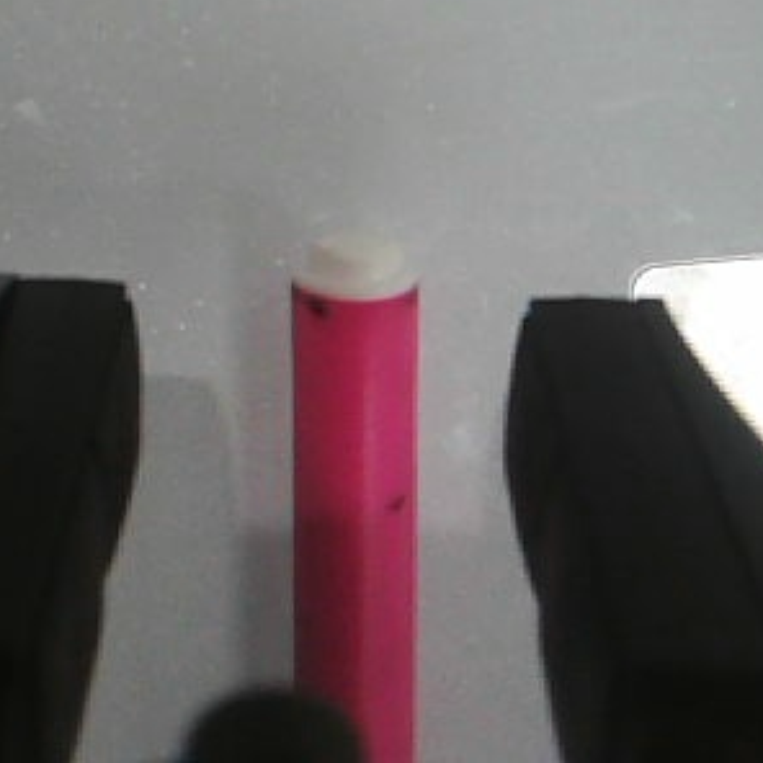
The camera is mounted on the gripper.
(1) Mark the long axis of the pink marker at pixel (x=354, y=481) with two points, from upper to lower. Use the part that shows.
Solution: (x=357, y=235) and (x=350, y=761)
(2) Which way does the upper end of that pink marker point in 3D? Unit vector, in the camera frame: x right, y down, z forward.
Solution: [0.02, -0.94, -0.35]
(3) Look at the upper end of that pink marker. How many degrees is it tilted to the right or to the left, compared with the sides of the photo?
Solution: right by 1°
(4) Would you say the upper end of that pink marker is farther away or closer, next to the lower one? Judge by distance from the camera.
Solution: closer
